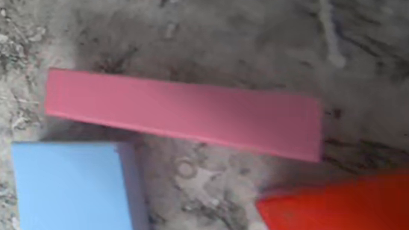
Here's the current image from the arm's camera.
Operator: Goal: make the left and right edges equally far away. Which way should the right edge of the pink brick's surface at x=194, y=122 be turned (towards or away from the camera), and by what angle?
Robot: turn it 5 degrees away from the camera
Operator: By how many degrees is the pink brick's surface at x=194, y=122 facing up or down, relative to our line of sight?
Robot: 0 degrees
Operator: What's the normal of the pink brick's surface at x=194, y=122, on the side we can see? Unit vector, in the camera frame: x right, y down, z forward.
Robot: [-0.08, -0.01, -1.00]
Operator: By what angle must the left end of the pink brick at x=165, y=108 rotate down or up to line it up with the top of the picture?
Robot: turn it 9 degrees down
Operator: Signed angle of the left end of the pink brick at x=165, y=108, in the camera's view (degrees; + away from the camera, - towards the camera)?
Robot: 8
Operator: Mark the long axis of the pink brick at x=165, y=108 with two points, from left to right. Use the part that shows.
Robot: x=46, y=89 and x=322, y=134
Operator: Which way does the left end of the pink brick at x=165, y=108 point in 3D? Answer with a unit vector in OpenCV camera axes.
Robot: [-0.99, -0.13, 0.09]
